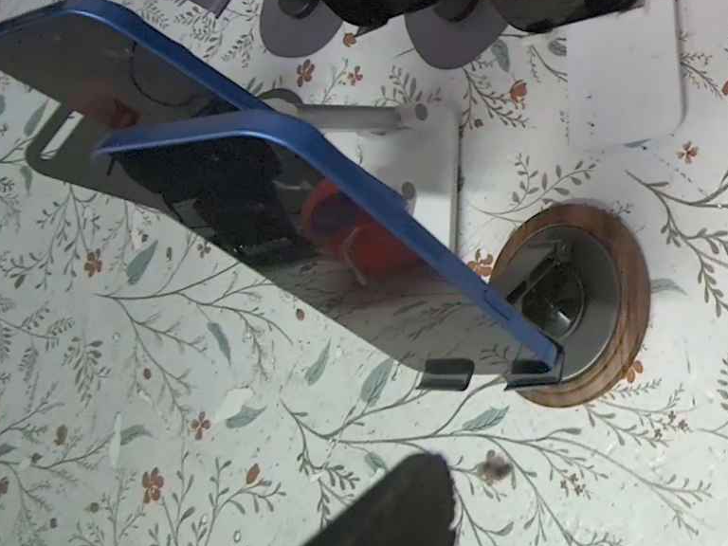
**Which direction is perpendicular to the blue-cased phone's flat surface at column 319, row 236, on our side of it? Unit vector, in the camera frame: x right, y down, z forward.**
[-0.37, 0.85, -0.36]

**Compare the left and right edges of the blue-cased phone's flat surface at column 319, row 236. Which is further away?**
The left edge

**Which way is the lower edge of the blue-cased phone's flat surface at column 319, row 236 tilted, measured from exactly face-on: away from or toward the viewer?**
Away from the viewer

